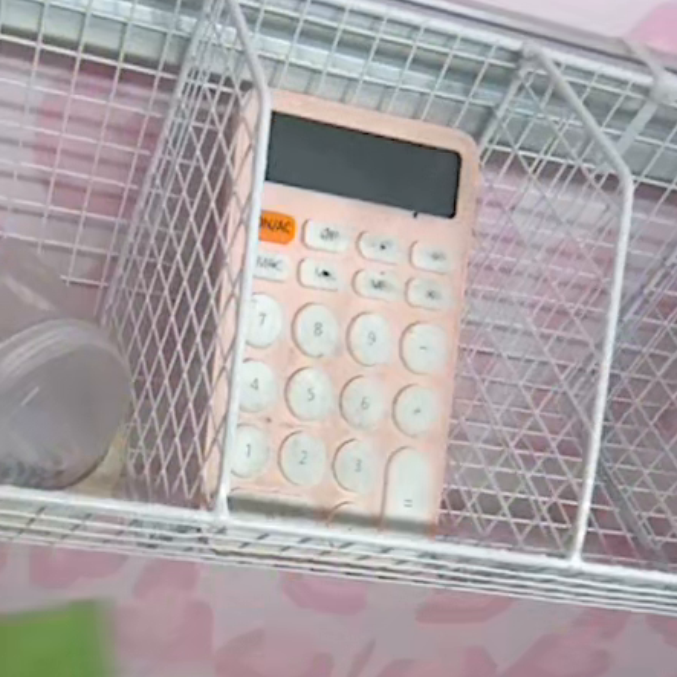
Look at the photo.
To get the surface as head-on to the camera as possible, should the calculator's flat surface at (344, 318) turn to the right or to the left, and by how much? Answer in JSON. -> {"turn": "left", "degrees": 27}
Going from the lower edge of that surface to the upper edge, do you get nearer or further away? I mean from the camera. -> Further away.
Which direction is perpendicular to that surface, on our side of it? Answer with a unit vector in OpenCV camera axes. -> x=0.44, y=-0.17, z=-0.88
